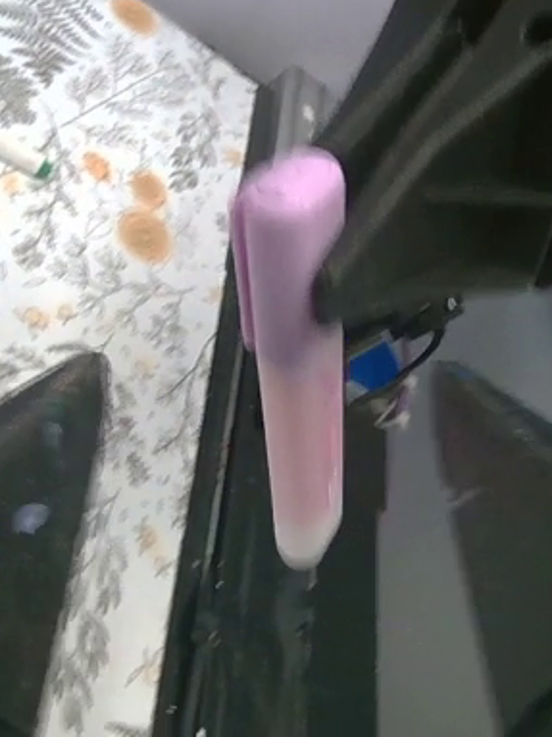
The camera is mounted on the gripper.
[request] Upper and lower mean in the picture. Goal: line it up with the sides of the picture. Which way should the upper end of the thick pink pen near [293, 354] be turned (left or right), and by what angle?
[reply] turn it 5° right
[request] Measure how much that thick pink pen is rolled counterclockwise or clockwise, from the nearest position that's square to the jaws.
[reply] 5° counterclockwise
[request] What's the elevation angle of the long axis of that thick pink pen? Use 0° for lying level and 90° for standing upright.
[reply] 43°
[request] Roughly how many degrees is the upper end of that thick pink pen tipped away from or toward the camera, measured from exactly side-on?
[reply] 46° toward
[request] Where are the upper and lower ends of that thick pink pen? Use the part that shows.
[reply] [274, 150] and [313, 568]
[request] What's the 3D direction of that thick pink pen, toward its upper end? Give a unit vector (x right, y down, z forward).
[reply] (-0.08, -0.73, -0.68)
